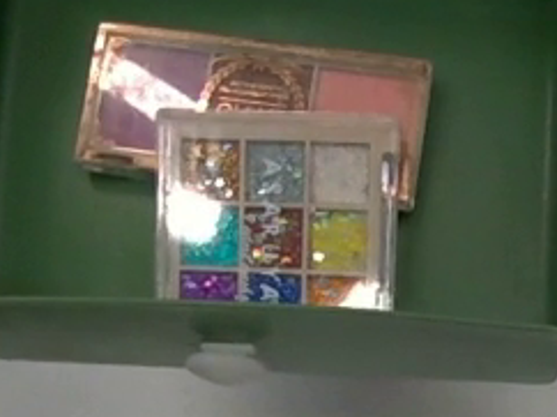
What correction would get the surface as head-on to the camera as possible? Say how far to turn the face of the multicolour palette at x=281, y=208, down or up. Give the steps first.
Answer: Normal (right, down, forward): (-0.20, -0.21, -0.96)
Result: turn it 12 degrees down
